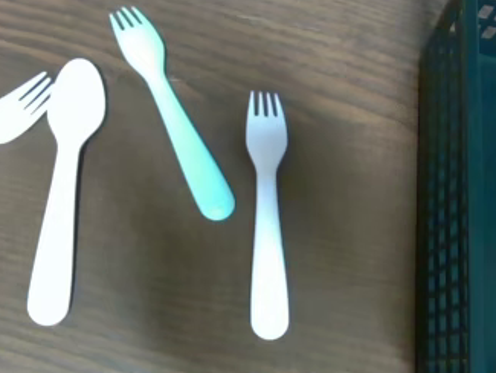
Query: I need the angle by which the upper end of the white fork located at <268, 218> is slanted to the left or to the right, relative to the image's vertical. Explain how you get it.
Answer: Ends: upper <267, 92>; lower <269, 340>
Result: 0 degrees.
